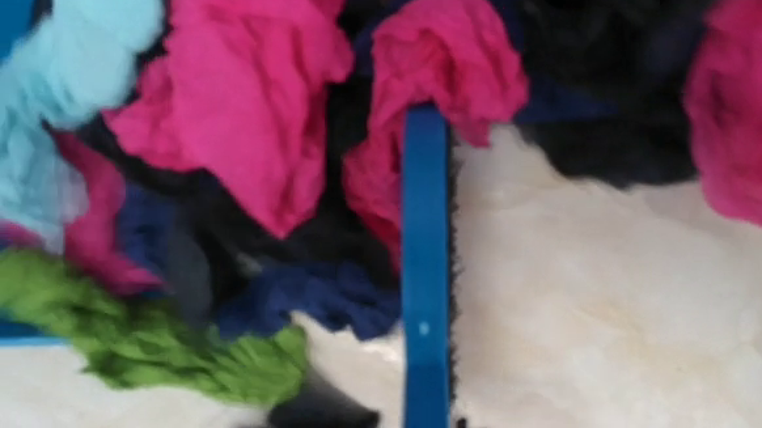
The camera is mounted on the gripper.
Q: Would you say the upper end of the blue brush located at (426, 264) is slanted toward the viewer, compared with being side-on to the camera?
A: yes
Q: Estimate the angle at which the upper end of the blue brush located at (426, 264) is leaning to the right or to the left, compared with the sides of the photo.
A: to the left by 1 deg
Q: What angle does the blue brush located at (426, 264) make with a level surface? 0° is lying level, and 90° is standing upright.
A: 1 deg
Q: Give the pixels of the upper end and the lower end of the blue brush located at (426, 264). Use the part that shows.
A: (424, 105) and (427, 427)
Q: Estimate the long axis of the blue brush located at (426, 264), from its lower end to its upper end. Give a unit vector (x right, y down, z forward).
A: [-0.02, -0.96, -0.29]
